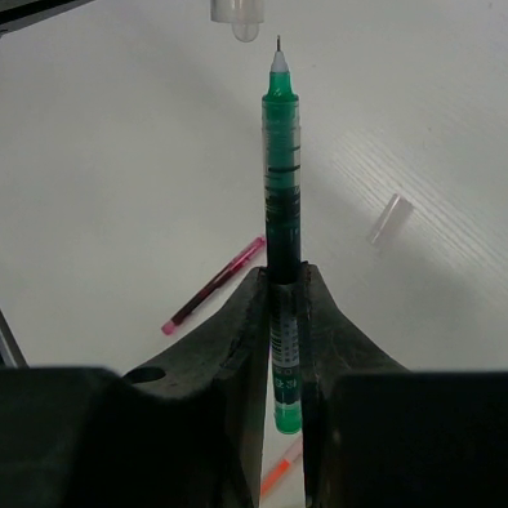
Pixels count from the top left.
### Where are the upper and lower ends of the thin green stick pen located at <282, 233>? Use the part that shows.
<280, 39> and <284, 432>

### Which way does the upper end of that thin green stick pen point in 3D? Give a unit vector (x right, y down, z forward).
[-0.03, -0.91, -0.42]

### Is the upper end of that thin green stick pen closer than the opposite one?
Yes

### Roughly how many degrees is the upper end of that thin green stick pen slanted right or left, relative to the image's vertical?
Left by 1 deg

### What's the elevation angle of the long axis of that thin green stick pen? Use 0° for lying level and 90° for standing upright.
33 deg

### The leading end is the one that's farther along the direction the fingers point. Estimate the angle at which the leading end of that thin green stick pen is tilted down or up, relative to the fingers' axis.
Up by 60 deg

